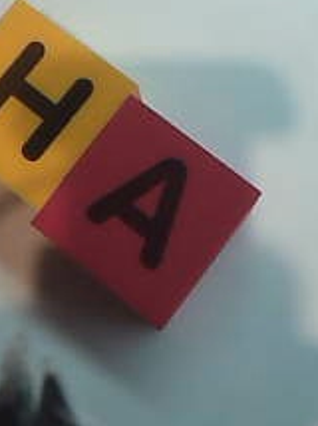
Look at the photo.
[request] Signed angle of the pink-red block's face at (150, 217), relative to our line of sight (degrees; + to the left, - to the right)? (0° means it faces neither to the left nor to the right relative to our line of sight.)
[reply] 2
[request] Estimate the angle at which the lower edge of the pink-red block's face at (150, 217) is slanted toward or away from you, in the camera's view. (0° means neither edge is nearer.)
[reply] 5° toward
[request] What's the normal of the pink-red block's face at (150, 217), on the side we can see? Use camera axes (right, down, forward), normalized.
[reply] [-0.02, -0.10, -1.00]
